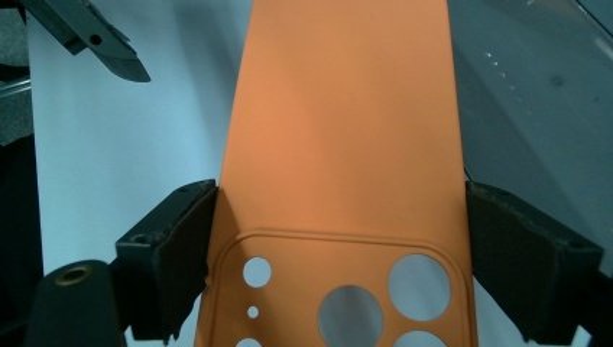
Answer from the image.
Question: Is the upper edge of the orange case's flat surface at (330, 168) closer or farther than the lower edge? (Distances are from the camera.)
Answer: Farther

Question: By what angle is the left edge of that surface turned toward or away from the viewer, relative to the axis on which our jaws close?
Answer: 2° away from the viewer

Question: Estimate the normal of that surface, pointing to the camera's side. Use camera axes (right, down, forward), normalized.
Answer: x=-0.02, y=-0.35, z=-0.94

